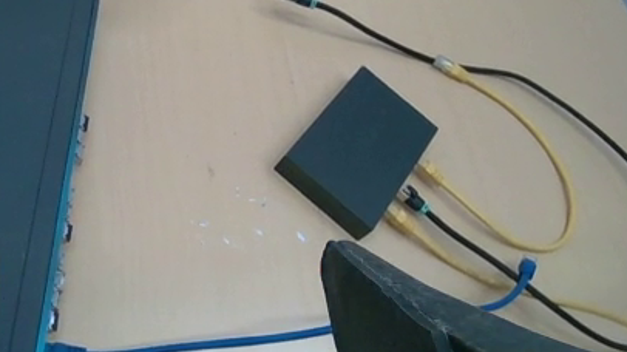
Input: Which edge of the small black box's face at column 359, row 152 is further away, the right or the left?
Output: right
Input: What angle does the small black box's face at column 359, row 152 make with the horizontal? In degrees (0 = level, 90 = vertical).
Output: 0 deg
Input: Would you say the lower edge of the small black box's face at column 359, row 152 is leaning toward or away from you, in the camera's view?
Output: toward
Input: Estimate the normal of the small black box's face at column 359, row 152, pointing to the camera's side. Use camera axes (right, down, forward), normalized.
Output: x=0.47, y=-0.45, z=-0.75
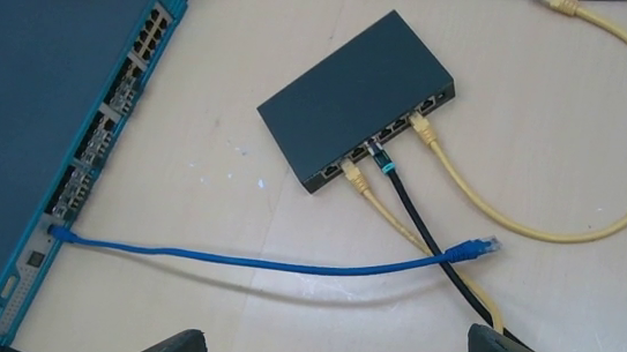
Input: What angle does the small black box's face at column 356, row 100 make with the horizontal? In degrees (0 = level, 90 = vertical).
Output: 0 deg
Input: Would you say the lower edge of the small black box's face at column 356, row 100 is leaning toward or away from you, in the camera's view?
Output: toward
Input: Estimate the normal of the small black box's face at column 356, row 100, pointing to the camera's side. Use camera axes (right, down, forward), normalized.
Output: x=-0.35, y=-0.43, z=-0.83
